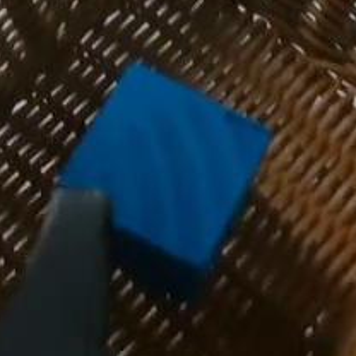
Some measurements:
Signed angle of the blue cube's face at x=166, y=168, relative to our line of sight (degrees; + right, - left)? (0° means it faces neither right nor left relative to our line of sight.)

4

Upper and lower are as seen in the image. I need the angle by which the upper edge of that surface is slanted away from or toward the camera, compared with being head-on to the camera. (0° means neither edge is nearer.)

23 degrees away from the camera.

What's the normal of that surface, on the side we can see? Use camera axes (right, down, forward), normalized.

[0.07, -0.38, -0.92]

